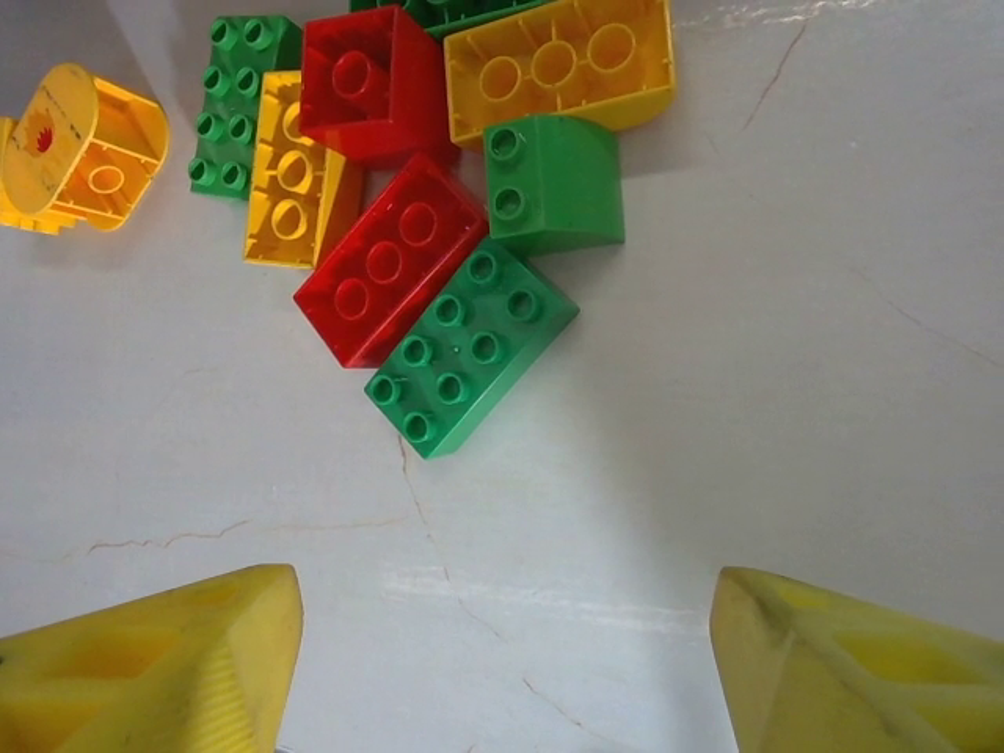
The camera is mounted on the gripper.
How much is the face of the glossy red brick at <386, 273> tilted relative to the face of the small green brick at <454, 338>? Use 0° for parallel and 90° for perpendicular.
5 degrees.
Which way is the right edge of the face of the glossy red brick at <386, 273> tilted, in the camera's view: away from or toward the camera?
Toward.
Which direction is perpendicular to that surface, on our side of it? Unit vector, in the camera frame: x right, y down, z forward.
(-0.39, -0.04, -0.92)
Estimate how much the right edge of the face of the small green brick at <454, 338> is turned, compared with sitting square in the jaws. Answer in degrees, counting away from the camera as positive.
-20
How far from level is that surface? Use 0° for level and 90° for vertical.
2 degrees.
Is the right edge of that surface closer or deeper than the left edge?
Closer.
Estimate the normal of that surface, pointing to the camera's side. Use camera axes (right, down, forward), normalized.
(-0.35, 0.03, -0.94)
